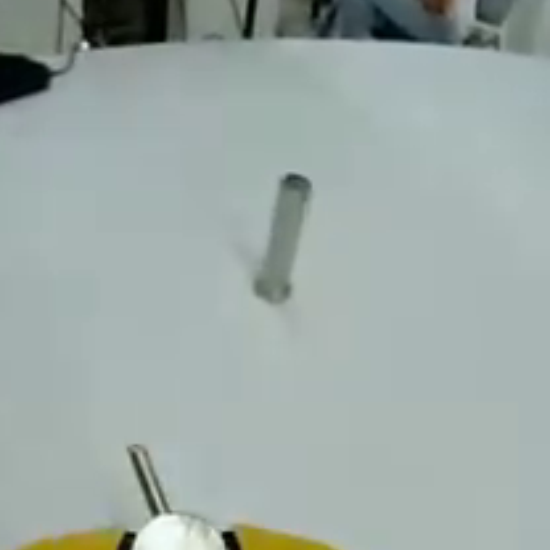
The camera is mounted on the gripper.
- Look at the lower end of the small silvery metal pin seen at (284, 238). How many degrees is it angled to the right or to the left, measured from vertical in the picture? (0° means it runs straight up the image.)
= 13 deg to the left
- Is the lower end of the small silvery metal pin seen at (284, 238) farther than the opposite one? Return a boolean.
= True
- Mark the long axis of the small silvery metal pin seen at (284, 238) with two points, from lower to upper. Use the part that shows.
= (268, 302) and (298, 174)
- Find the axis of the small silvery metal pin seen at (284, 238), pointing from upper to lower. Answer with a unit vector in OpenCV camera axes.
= [-0.19, 0.75, 0.63]
